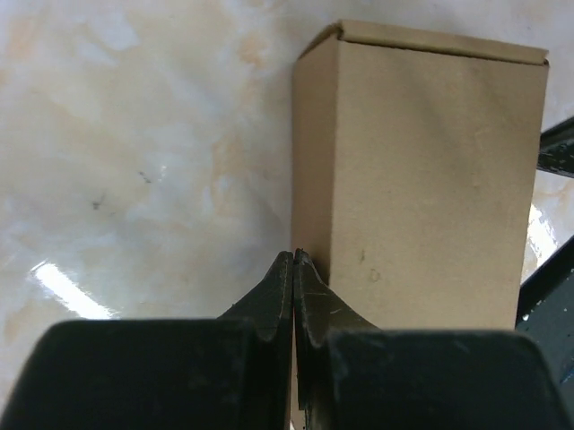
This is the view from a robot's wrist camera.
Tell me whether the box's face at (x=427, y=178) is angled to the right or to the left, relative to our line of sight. Right
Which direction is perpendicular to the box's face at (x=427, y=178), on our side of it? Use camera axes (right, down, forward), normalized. [0.25, 0.18, -0.95]
